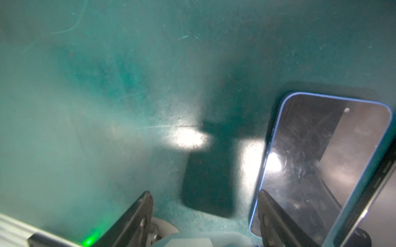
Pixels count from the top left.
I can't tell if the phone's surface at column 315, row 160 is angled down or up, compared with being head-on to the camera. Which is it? Down.
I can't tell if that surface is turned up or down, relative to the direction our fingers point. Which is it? Up.
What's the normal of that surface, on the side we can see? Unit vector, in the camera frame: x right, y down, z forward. (-0.25, 0.33, -0.91)
